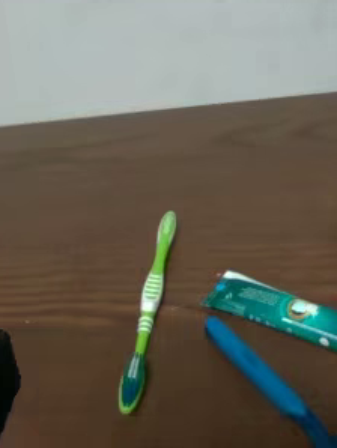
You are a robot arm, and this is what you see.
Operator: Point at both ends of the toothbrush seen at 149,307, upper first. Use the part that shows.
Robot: 170,211 and 125,414
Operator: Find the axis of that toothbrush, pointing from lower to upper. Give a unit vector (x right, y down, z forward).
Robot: (0.13, -0.62, 0.77)
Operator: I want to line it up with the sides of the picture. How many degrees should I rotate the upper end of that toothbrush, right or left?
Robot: Turn it 13° left
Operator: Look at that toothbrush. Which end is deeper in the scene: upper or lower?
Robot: Upper
